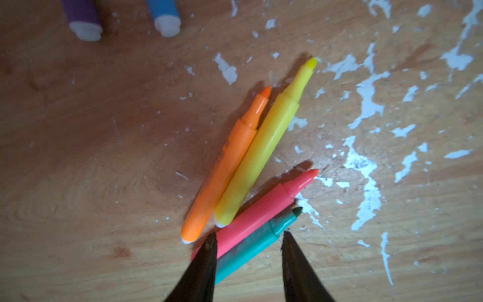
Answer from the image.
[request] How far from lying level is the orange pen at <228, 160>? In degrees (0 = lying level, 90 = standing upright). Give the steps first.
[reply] Ends: lower <185, 243>; upper <268, 85>
Axis, upper to lower (right, down, forward): (-0.48, 0.84, 0.26)
Up: (-0.09, 0.27, -0.96)
Result: 1 degree
